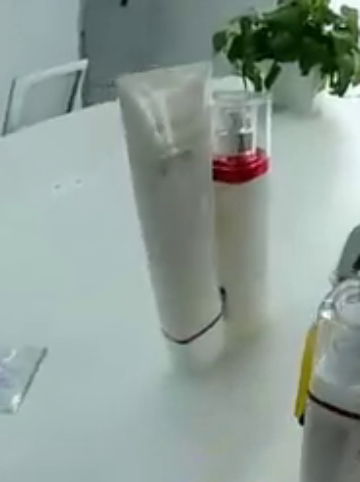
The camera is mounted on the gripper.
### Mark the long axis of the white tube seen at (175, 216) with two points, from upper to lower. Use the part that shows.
(165, 67) and (198, 364)

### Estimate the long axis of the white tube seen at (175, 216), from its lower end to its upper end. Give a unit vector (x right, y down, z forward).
(-0.12, -0.88, -0.45)

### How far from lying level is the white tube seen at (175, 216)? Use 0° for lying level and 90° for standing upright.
88°

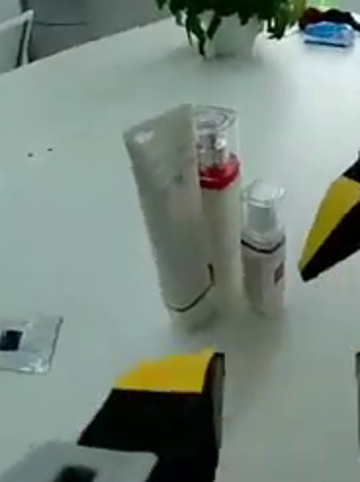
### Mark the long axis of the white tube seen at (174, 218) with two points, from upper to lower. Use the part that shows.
(157, 110) and (196, 325)

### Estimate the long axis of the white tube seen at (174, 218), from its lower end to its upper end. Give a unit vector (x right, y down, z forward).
(-0.14, -0.78, -0.61)

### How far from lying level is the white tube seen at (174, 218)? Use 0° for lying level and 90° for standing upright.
87°

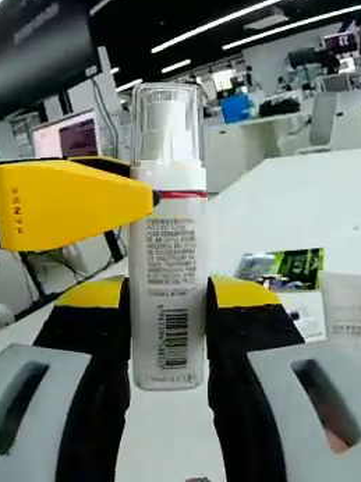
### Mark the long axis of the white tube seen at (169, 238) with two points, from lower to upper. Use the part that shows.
(166, 389) and (172, 84)

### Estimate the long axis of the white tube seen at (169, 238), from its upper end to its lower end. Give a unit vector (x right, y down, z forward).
(-0.02, 0.99, 0.12)

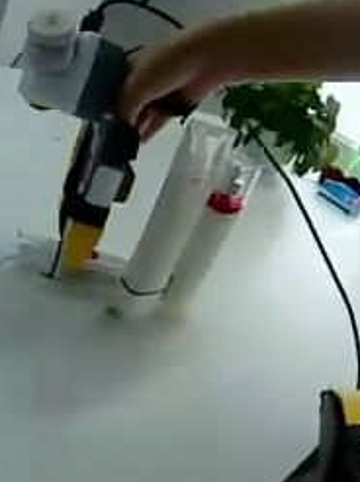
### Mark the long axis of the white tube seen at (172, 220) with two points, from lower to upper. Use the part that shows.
(125, 317) and (215, 122)

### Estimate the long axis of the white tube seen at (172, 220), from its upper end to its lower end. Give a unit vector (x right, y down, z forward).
(-0.40, 0.83, 0.40)

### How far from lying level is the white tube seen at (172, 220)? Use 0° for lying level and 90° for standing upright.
88°

